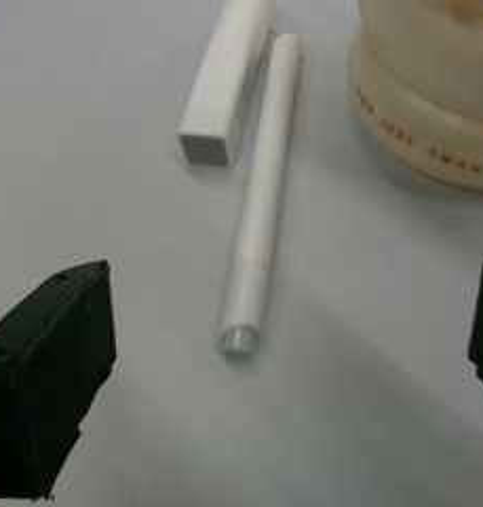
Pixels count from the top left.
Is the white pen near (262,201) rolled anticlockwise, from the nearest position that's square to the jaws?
no
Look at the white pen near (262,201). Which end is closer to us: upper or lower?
lower
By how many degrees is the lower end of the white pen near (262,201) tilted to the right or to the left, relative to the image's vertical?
9° left
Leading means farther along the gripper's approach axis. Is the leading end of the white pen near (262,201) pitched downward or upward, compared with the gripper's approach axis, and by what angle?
45° up
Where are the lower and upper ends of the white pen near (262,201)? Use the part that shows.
(237,357) and (289,34)
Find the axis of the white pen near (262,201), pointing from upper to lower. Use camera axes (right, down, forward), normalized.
(-0.15, 0.87, -0.46)
